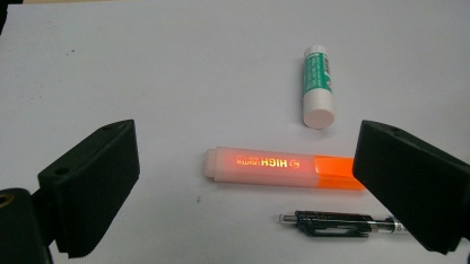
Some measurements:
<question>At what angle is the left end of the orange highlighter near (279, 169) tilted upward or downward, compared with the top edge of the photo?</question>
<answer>5° upward</answer>
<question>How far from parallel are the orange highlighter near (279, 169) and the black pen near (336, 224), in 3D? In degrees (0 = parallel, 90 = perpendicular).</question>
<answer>0°</answer>
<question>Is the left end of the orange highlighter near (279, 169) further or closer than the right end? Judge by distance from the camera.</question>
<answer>closer</answer>
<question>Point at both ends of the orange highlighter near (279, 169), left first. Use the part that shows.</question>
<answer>(204, 163) and (364, 177)</answer>
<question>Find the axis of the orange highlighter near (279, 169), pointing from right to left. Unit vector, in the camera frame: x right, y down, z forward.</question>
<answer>x=-0.99, y=-0.10, z=-0.11</answer>
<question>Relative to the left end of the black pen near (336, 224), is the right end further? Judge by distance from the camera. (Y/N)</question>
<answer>Y</answer>
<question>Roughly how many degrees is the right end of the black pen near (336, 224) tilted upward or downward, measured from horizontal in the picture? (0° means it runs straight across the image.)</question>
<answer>4° downward</answer>
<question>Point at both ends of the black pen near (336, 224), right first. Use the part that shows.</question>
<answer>(404, 228) and (279, 220)</answer>
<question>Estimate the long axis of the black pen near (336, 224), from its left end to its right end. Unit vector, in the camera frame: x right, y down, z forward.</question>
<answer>x=0.99, y=0.10, z=0.11</answer>
